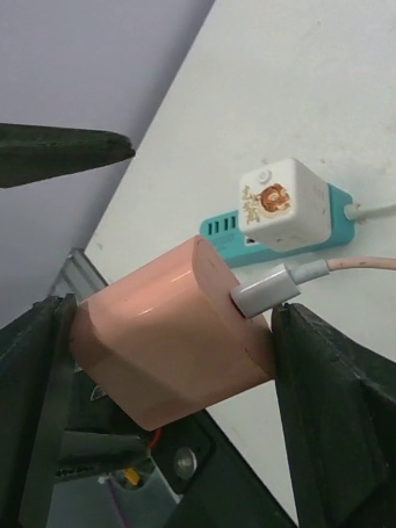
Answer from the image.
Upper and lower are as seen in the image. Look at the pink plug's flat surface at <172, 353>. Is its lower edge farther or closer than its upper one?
Farther.
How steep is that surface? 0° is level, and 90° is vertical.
55 deg.
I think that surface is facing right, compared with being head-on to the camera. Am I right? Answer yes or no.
No.
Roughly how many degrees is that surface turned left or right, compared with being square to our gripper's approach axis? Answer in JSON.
{"direction": "left", "degrees": 7}
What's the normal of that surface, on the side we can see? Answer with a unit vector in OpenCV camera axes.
(-0.08, 0.44, -0.89)
